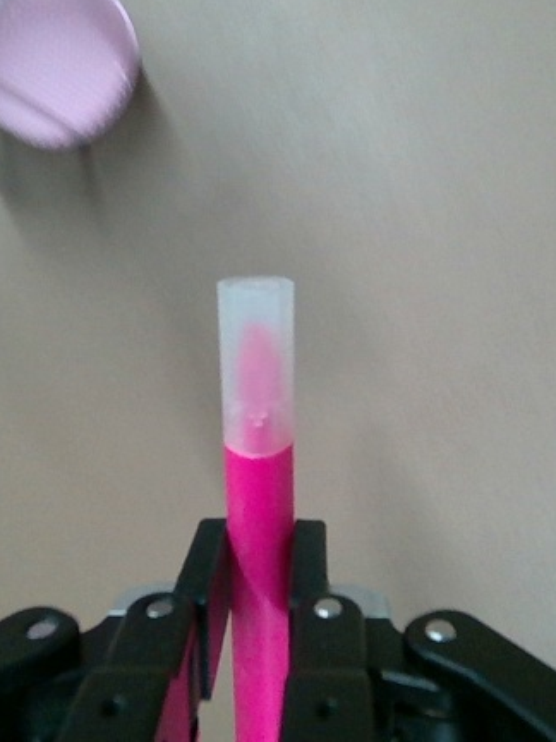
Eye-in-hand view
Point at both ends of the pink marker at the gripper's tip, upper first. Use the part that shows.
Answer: (256, 278) and (260, 741)
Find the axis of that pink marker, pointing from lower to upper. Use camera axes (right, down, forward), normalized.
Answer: x=0.00, y=-0.96, z=-0.30
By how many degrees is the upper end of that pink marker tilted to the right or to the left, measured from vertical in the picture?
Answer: 0 degrees
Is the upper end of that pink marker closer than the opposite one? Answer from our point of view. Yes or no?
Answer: yes
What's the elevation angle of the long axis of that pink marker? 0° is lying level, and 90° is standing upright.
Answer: 15 degrees
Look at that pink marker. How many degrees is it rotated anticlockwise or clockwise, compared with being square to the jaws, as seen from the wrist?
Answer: clockwise by 2 degrees
